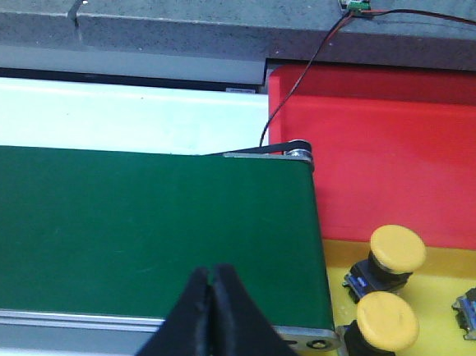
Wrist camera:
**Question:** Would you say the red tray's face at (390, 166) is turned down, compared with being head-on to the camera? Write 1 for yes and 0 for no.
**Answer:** 0

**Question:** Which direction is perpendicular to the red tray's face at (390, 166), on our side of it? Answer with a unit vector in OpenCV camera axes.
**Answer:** [0.06, -0.66, -0.75]

